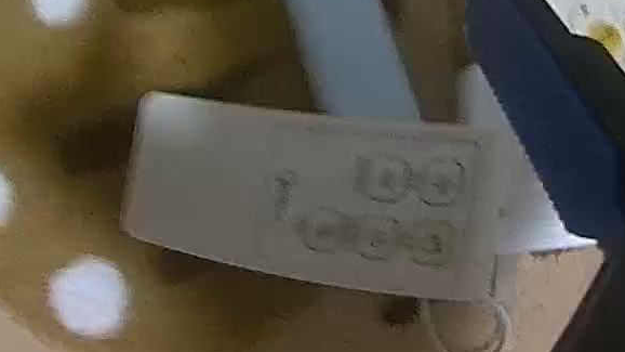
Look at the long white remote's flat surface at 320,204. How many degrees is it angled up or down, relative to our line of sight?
6 deg down

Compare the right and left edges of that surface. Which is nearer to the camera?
the right edge

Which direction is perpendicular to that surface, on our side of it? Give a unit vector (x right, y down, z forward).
x=-0.29, y=0.05, z=-0.96

